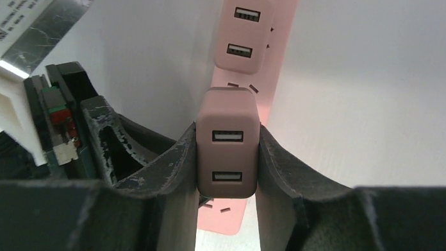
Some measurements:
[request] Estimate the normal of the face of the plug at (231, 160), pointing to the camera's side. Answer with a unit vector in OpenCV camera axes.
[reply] (-0.03, 0.25, -0.97)
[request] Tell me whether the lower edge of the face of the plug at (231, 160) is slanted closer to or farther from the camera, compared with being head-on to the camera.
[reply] Farther from the camera
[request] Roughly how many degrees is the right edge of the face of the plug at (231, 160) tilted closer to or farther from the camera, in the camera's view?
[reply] 0 deg
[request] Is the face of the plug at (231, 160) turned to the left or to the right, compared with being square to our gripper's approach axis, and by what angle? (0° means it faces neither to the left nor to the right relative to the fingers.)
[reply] 0 deg
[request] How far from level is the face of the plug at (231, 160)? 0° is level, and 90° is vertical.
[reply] 5 deg
